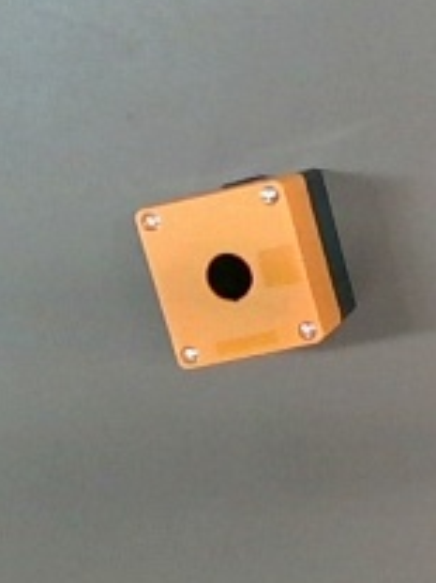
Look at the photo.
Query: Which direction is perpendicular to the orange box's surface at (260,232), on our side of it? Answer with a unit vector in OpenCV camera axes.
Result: (-0.36, 0.22, -0.91)
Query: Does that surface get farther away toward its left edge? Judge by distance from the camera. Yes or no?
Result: yes
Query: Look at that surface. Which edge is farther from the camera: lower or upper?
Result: lower
